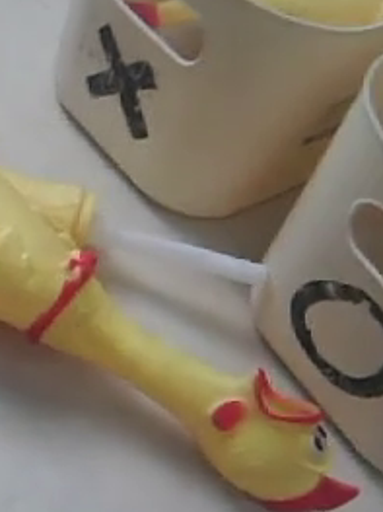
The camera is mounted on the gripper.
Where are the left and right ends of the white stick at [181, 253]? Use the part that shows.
[99, 231] and [266, 276]
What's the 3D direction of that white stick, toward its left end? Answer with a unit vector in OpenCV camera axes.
[-0.96, -0.28, 0.04]
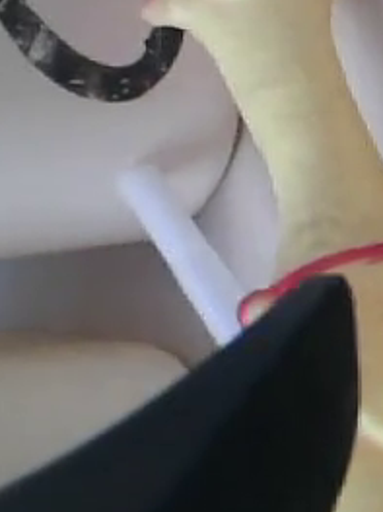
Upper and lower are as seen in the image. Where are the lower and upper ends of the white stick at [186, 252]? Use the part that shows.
[239, 334] and [131, 168]
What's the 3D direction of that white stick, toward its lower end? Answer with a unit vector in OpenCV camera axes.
[0.48, 0.77, -0.41]
